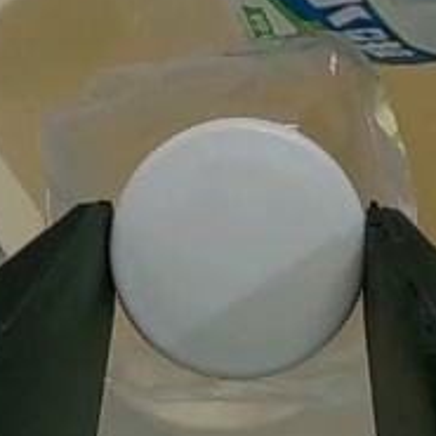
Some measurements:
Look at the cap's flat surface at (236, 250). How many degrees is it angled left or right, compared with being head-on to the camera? left by 1 degree
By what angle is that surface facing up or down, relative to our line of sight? down by 3 degrees
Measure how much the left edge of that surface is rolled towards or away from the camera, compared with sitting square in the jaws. towards the camera by 2 degrees
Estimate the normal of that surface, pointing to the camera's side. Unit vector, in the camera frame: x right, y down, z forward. [-0.03, 0.01, -1.00]
